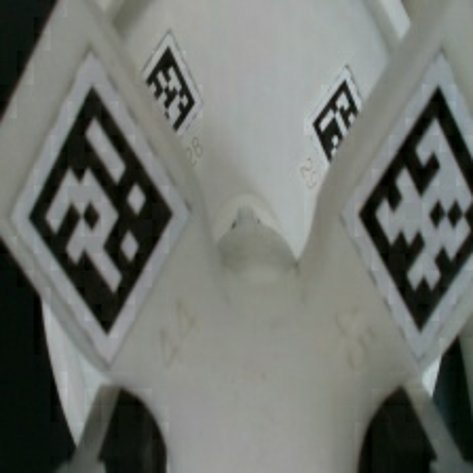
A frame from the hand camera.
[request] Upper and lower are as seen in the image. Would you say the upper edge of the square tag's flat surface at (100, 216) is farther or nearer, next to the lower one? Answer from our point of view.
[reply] nearer
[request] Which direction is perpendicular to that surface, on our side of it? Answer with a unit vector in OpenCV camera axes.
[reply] [0.06, 0.34, -0.94]
